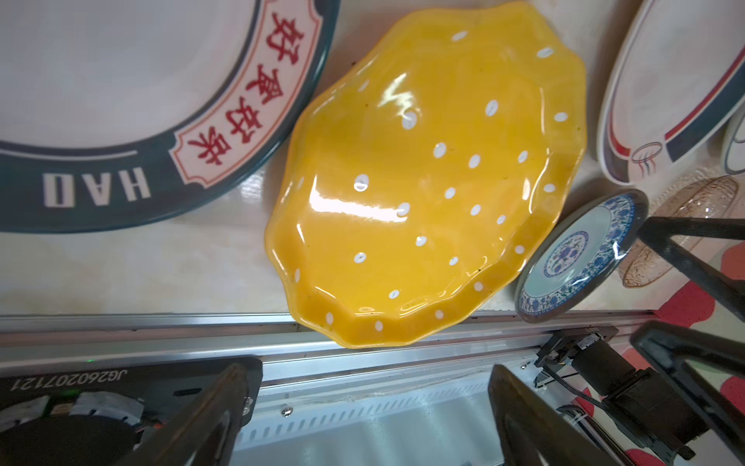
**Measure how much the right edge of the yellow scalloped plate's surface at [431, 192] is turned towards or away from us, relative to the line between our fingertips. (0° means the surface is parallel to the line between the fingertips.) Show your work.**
Normal (right, down, forward): x=0.36, y=0.54, z=-0.76
Line between the fingertips: x=1.00, y=0.00, z=0.03
Result: 19 degrees away from us

